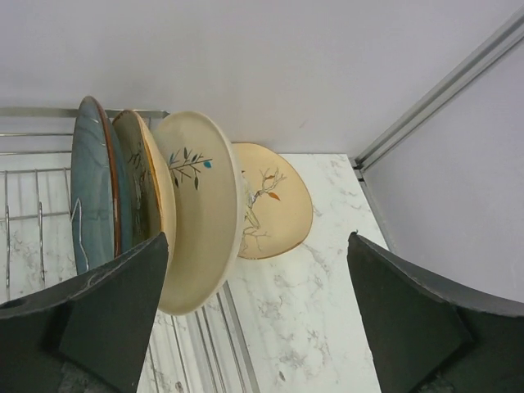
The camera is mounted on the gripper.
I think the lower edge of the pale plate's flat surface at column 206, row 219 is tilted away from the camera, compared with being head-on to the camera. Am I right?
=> No.
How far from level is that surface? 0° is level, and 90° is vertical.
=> 64 degrees.
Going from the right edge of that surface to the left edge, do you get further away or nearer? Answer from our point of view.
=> Further away.
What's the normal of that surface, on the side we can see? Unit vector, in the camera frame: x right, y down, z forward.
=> x=-0.61, y=-0.16, z=-0.78
